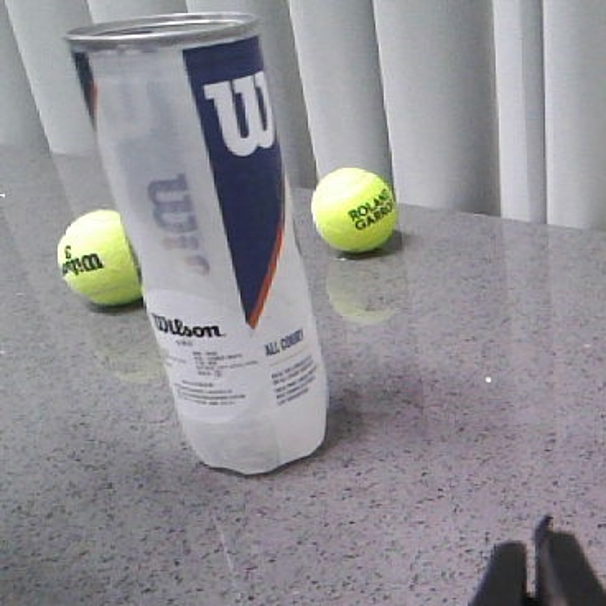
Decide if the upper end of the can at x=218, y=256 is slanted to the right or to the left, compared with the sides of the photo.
left
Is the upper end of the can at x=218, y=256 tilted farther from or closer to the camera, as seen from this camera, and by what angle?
closer by 28°
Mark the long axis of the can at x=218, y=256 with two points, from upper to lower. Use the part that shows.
x=161, y=14 and x=267, y=470
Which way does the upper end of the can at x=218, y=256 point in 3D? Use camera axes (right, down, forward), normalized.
(-0.13, -0.85, -0.51)
